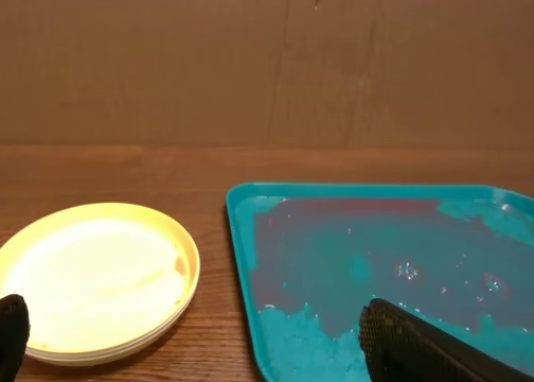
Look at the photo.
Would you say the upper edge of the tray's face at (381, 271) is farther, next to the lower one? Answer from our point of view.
Yep
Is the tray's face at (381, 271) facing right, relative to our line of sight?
Yep
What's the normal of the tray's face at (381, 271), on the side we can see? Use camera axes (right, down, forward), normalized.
(0.13, -0.86, -0.49)
